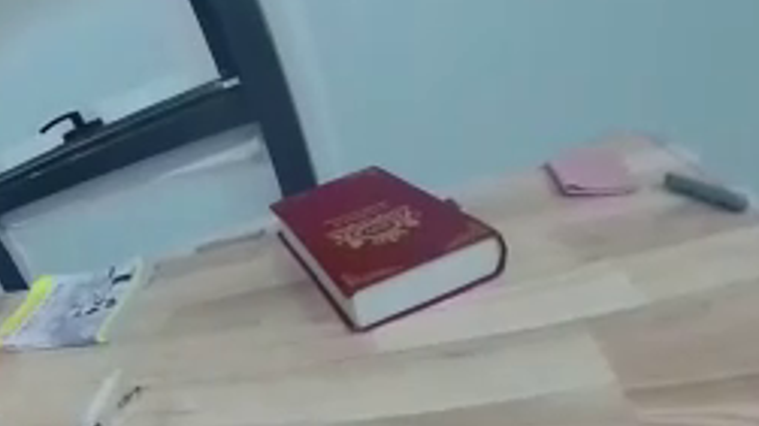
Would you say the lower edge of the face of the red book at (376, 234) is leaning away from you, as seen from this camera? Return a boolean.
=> False
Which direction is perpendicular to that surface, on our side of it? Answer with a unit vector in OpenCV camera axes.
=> [-0.16, -0.89, -0.43]
